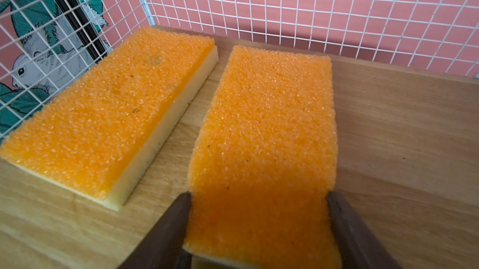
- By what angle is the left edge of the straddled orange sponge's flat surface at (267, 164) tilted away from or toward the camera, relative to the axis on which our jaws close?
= 0°.
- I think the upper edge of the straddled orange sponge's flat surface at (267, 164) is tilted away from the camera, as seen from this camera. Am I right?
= Yep.
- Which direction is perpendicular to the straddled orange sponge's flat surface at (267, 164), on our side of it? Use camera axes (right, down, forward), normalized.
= x=-0.05, y=-0.56, z=-0.83
